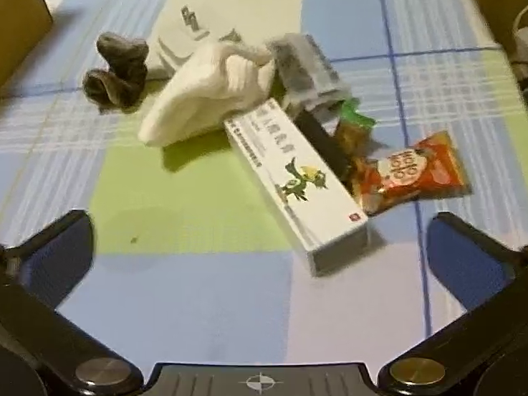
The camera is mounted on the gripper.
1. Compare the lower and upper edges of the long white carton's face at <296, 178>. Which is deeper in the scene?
Upper.
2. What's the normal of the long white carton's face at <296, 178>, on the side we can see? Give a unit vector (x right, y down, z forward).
[-0.18, -0.60, -0.78]
